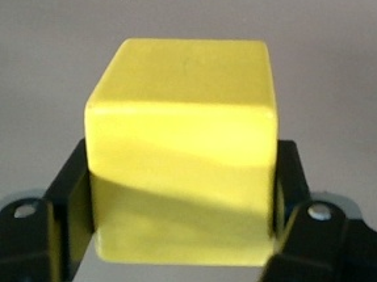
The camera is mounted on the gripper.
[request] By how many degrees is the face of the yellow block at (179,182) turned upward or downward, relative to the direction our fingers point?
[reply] 4° down.
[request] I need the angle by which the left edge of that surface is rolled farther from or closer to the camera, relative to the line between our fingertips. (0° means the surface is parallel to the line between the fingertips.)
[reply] 1° farther.
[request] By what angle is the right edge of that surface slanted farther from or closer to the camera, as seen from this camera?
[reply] 5° closer.
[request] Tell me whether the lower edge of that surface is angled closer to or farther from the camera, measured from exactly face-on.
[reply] Farther.
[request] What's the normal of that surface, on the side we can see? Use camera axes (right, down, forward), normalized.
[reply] (-0.07, 0.47, -0.88)
